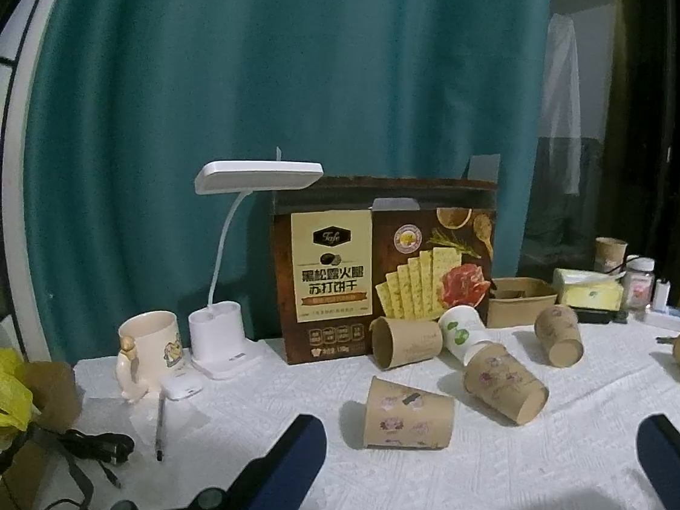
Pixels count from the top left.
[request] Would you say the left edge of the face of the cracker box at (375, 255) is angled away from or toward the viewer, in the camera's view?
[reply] Toward
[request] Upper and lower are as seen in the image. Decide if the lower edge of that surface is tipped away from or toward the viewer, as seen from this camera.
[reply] Away
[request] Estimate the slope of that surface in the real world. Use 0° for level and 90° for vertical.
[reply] 89 degrees
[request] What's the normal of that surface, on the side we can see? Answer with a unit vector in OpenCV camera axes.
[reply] [0.14, 0.20, -0.97]
